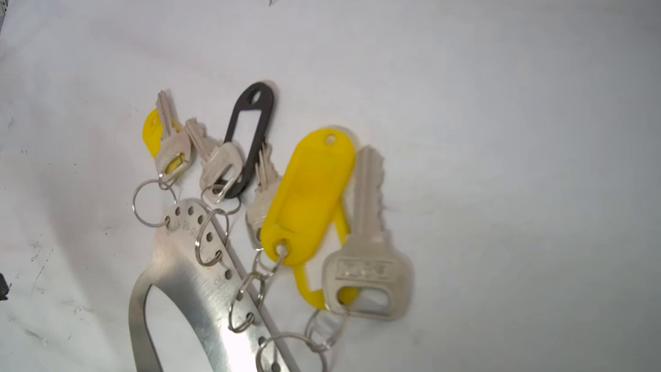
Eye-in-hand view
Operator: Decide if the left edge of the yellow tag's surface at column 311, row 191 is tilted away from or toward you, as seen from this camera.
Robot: Away
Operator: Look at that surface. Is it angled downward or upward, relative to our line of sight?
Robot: Up
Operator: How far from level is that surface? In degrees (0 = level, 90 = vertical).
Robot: 4 deg
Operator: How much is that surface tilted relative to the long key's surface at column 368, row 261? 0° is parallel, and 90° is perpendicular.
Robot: 4 deg
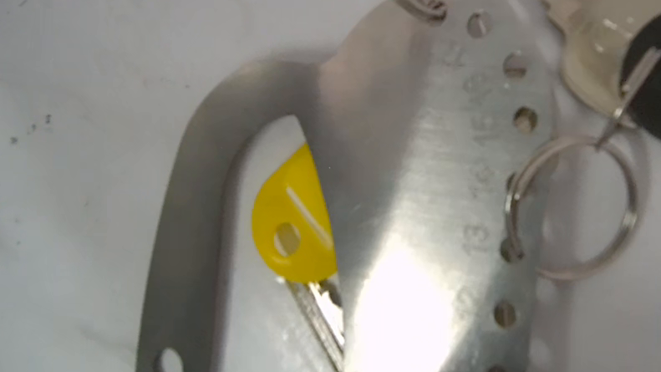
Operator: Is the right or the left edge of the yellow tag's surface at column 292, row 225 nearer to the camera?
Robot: Right
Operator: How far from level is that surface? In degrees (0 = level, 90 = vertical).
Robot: 3 deg
